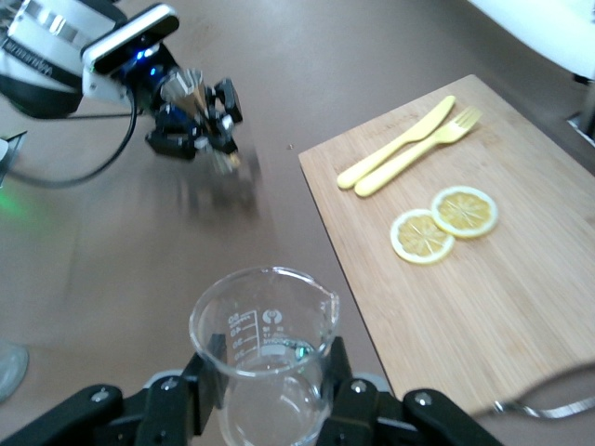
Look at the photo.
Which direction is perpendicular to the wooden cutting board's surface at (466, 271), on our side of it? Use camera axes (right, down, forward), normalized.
[-0.33, -0.52, -0.79]
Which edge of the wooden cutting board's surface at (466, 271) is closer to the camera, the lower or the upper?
The lower edge
